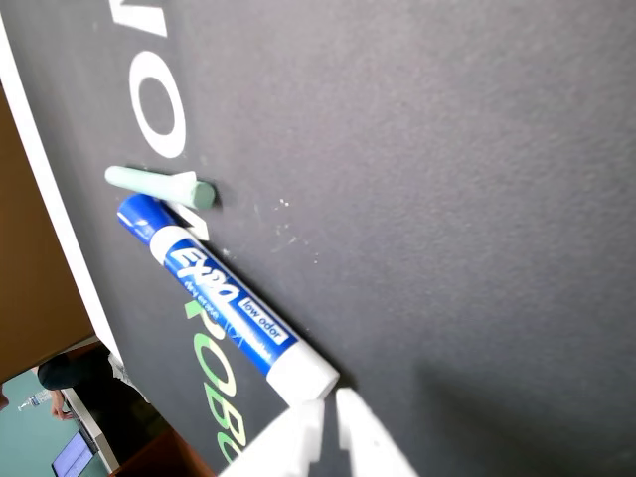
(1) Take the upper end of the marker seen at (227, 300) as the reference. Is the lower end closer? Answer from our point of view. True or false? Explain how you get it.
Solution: Ends: lower (321, 400); upper (127, 197)
Axis, upper to lower (right, down, forward): x=0.72, y=0.57, z=-0.40
Result: true
